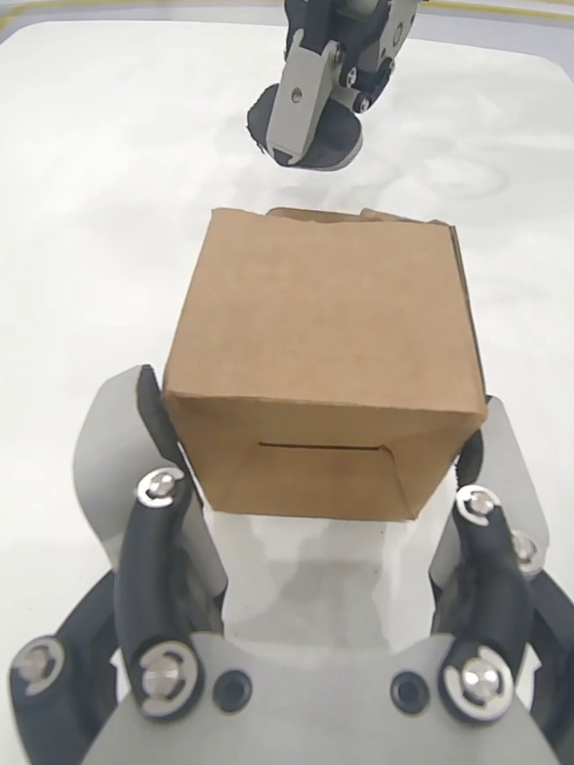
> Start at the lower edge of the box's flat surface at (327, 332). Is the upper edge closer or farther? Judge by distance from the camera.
farther
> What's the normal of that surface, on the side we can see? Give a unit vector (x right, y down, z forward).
x=-0.01, y=-0.60, z=-0.80
